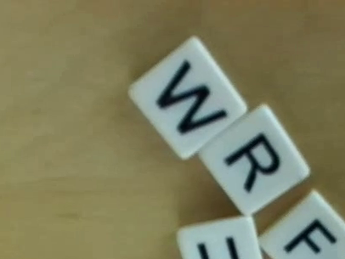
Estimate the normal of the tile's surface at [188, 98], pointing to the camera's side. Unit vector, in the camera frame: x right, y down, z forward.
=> [-0.11, 0.18, -0.98]
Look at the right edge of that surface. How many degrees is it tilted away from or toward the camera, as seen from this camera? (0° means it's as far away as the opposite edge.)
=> 5 degrees toward the camera.
